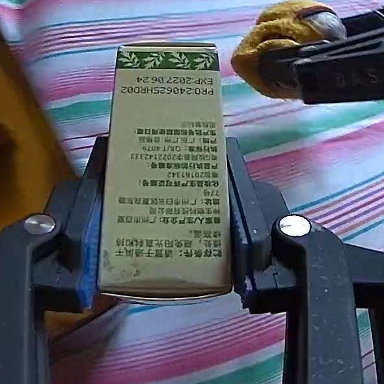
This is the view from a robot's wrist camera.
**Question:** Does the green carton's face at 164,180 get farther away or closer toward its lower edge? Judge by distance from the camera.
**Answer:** Closer.

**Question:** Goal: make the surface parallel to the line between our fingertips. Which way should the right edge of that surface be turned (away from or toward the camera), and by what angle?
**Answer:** Turn it toward the camera by 1 degree.

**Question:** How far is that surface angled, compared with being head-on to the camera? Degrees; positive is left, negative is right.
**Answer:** -2

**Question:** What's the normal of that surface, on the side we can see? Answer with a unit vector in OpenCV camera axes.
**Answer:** x=0.09, y=-0.29, z=-0.95

